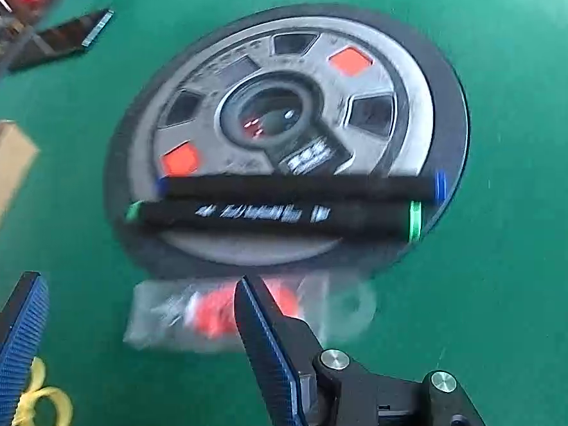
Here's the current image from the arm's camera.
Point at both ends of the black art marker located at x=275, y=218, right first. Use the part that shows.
x=421, y=221 and x=126, y=212
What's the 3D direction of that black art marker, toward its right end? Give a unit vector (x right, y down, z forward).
(0.96, 0.02, -0.29)
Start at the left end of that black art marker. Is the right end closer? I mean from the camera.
yes
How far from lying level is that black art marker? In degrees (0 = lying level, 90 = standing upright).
1°
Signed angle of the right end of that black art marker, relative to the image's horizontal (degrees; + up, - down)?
-2
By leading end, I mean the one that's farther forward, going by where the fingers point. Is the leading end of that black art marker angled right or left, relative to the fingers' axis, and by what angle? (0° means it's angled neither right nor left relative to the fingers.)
53° left
